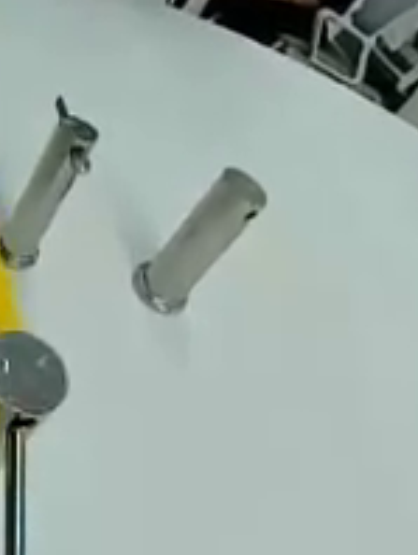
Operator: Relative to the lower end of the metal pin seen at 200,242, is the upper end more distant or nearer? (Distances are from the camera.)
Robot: Nearer
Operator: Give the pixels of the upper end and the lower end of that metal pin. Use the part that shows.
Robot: 253,179 and 147,304
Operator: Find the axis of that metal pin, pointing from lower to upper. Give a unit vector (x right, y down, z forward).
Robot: [0.57, -0.61, -0.55]
